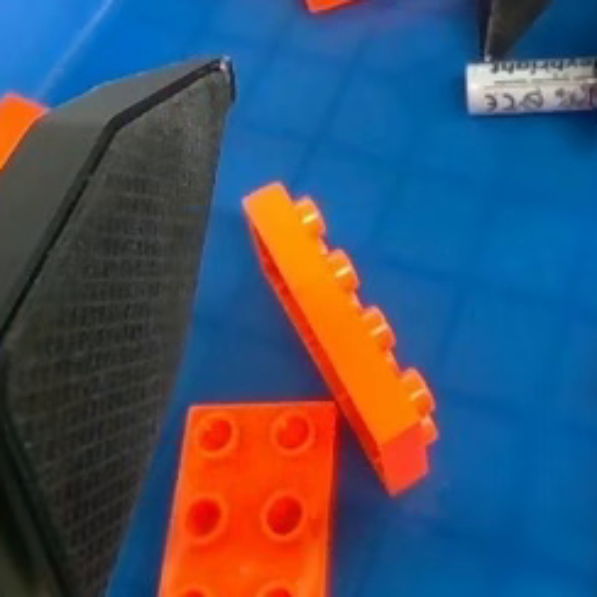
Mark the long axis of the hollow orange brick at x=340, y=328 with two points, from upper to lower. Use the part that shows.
x=261, y=188 and x=425, y=476

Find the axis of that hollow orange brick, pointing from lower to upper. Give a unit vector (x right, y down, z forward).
(-0.40, -0.70, 0.59)

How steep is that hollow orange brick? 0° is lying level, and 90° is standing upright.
8 degrees

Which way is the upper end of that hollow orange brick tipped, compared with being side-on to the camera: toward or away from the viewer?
Away from the viewer

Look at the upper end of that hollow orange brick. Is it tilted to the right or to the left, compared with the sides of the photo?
To the left

